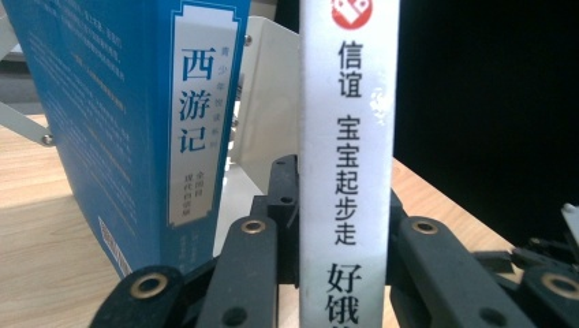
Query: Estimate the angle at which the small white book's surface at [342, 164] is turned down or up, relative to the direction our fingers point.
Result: up by 8 degrees
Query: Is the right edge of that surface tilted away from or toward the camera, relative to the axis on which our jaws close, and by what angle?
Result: toward the camera by 3 degrees
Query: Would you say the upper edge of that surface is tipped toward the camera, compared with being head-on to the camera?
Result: yep
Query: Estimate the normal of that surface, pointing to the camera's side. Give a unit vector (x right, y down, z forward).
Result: x=-0.06, y=0.19, z=-0.98
